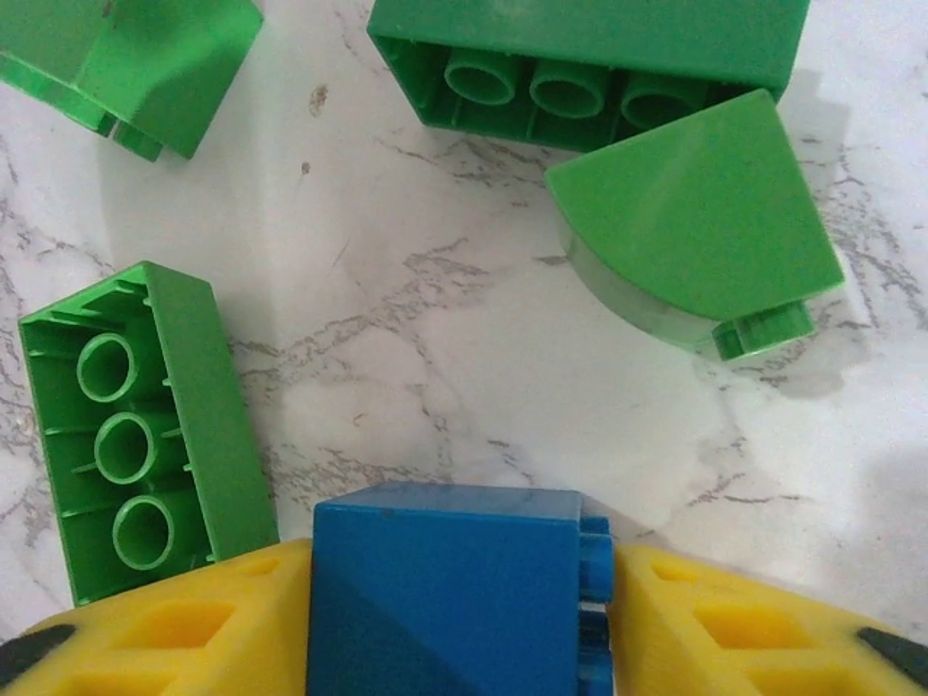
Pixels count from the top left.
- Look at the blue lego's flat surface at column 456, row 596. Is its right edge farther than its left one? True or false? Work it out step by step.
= Normal (right, down, forward): [-0.20, -0.11, -0.97]
Result: false
